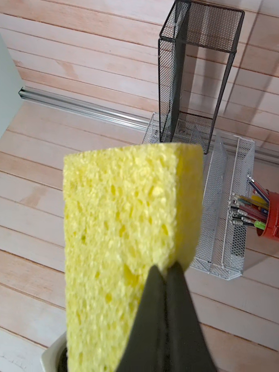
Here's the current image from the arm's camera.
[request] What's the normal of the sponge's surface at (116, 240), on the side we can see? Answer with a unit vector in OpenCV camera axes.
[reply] x=-0.75, y=0.06, z=-0.66
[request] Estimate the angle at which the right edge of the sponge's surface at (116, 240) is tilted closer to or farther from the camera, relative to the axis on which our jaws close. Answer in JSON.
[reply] {"direction": "closer", "degrees": 42}
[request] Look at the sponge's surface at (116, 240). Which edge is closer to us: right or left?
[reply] The right edge
